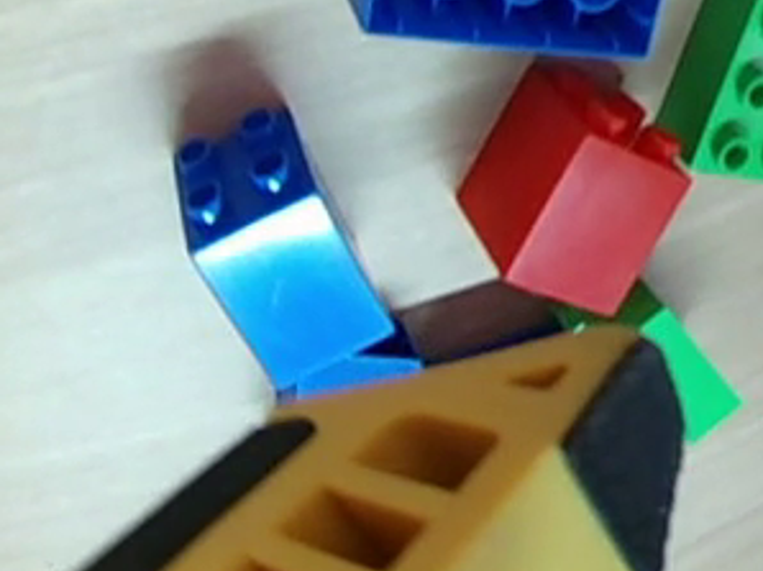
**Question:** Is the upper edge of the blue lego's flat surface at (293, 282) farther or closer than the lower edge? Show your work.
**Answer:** Normal (right, down, forward): [0.26, 0.58, -0.77]
Result: Closer.

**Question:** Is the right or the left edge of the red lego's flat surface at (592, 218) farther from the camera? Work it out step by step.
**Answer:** Normal (right, down, forward): [0.25, 0.57, -0.78]
Result: The right edge.

